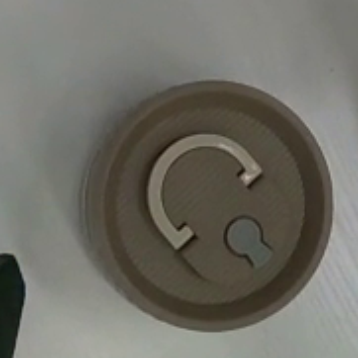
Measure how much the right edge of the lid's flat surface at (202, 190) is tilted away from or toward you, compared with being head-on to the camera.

Away from me by 16°.

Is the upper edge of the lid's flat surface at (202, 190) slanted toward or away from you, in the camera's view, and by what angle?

Away from me by 3°.

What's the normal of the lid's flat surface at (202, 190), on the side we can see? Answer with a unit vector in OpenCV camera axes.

[0.25, -0.06, -0.97]

